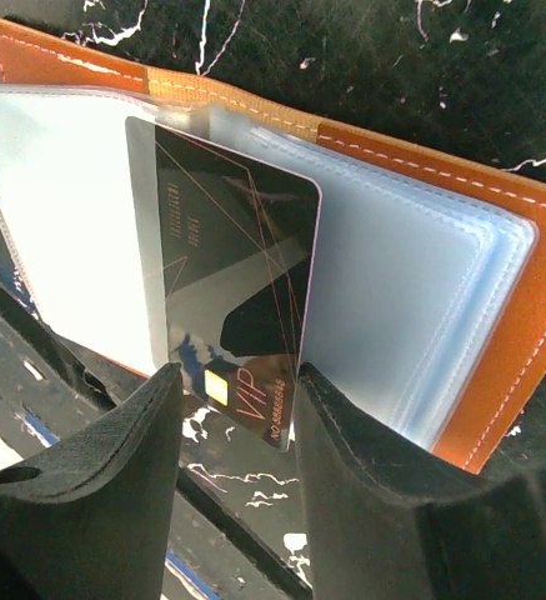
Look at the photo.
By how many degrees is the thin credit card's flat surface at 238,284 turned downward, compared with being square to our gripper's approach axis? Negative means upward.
-9
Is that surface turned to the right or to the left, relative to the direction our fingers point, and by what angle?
Left by 33°
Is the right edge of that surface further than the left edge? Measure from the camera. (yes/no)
No
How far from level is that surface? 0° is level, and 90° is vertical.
1°
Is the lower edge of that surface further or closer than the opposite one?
Further
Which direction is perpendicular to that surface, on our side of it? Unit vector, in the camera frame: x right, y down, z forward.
[-0.49, 0.55, -0.68]
